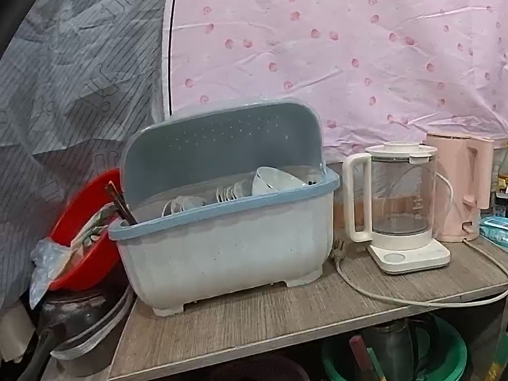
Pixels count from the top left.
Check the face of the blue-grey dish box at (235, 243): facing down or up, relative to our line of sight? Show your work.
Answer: Normal (right, down, forward): [0.04, 0.36, -0.93]
Result: down
